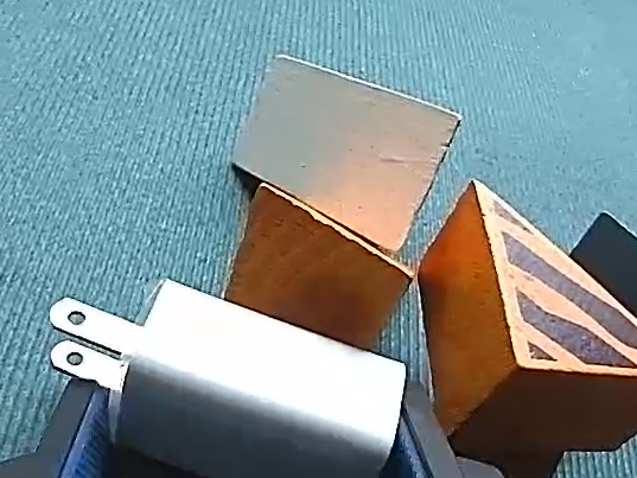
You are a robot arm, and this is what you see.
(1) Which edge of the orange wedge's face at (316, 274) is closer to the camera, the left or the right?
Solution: Right.
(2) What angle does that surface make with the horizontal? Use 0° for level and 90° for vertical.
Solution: 86°.
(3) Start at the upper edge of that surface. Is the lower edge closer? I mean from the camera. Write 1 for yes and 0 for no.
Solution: 0
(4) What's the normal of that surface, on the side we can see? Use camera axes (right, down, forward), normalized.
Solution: x=-0.45, y=0.53, z=-0.72
